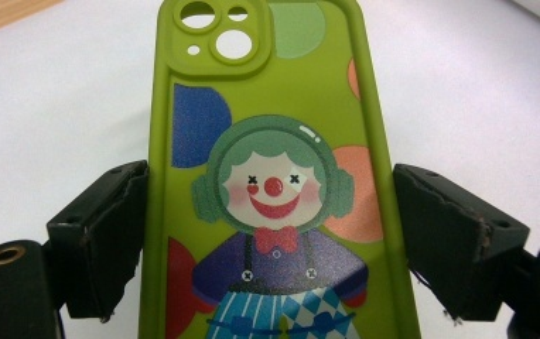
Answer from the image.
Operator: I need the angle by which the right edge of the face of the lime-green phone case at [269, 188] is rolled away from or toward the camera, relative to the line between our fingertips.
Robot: 0°
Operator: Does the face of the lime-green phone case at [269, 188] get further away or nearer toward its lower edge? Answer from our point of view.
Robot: nearer
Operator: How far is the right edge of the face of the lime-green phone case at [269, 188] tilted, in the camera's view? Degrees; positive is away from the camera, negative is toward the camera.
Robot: 6
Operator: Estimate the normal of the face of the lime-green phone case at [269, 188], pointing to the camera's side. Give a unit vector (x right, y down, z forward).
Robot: (0.10, -0.28, -0.95)
